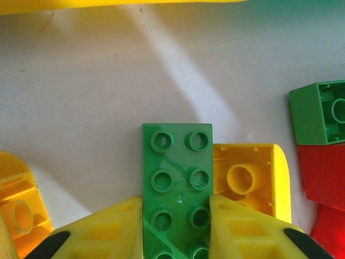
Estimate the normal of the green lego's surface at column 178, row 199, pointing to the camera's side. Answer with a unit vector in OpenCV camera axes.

x=0.12, y=-0.11, z=-0.99

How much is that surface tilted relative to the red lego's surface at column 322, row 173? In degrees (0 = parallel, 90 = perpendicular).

87 degrees

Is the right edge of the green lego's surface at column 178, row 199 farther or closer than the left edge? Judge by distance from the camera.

farther

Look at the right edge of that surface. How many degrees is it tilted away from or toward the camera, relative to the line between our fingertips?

8 degrees away from the camera

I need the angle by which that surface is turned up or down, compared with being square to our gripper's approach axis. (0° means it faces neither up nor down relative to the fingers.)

32 degrees up

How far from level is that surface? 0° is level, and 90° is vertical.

6 degrees

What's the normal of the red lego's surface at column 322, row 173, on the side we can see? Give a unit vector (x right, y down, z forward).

x=-0.98, y=0.11, z=-0.18

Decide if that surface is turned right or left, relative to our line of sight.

left

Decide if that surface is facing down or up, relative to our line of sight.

down

